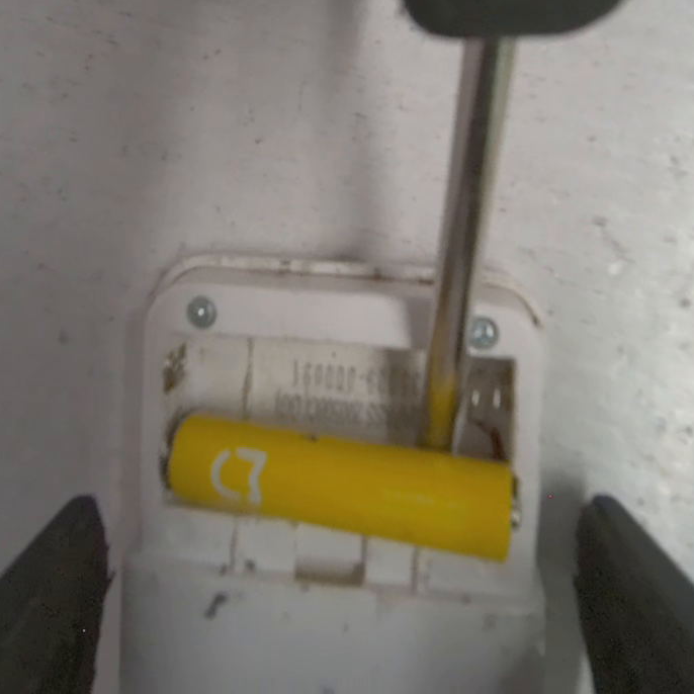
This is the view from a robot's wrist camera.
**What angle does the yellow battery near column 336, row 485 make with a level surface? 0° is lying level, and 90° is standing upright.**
5 deg

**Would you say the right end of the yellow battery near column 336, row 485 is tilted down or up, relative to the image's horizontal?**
down

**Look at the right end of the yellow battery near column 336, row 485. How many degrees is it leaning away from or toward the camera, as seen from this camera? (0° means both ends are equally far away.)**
toward the camera by 9 deg

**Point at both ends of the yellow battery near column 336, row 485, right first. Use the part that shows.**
column 512, row 517 and column 168, row 453

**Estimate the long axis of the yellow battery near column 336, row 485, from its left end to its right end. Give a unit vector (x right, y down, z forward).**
[0.98, 0.11, -0.14]

